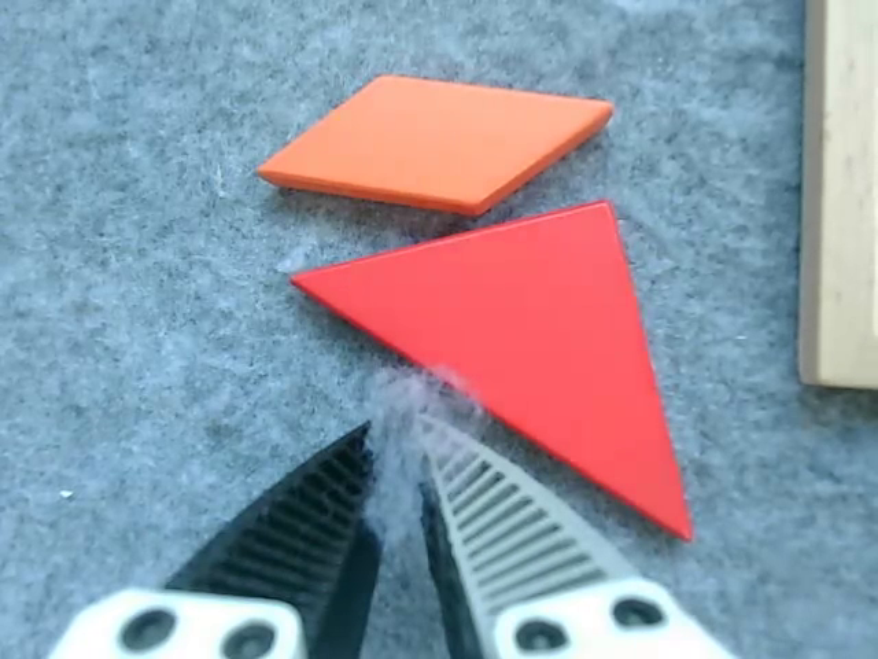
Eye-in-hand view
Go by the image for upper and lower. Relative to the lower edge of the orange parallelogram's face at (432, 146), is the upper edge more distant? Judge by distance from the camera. yes
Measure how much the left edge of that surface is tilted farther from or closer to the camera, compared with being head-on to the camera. 9° farther
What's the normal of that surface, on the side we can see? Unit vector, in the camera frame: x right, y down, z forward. x=-0.14, y=-0.13, z=-0.98
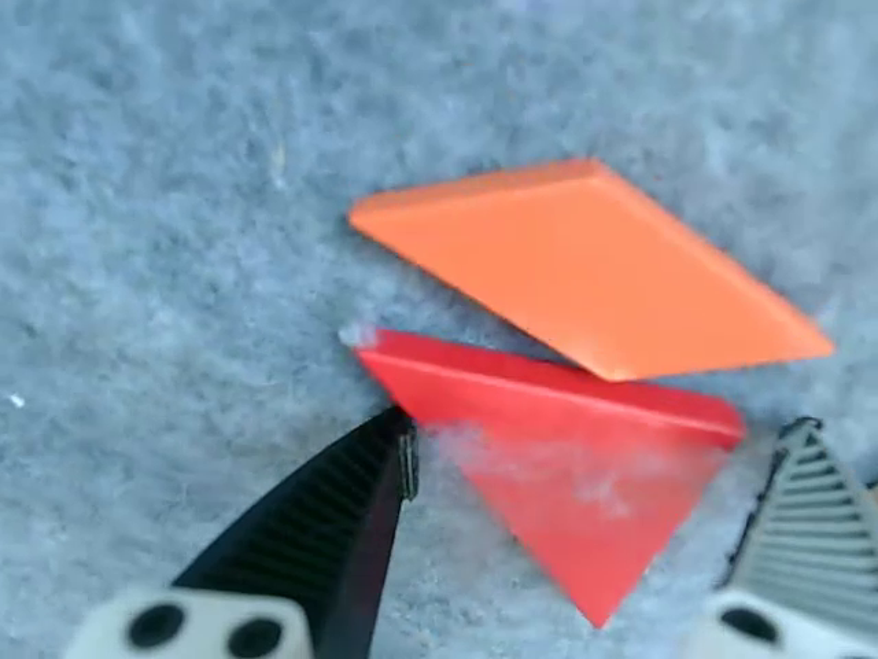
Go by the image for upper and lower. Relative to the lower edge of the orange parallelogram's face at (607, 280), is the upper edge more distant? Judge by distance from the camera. no
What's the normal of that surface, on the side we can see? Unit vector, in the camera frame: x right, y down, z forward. x=-0.02, y=0.51, z=-0.86
